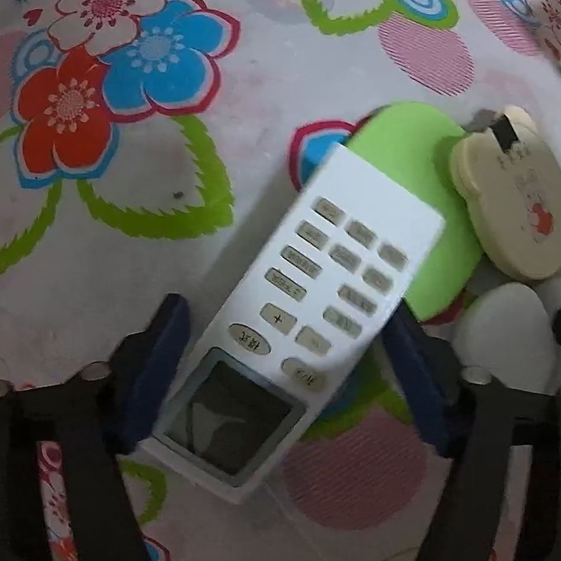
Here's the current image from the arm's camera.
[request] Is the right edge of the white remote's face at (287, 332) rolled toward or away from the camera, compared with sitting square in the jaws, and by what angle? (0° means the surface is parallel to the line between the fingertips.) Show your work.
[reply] Normal (right, down, forward): [0.04, -0.07, -1.00]
Line between the fingertips: [1.00, 0.00, 0.01]
Result: Away by 2 deg.
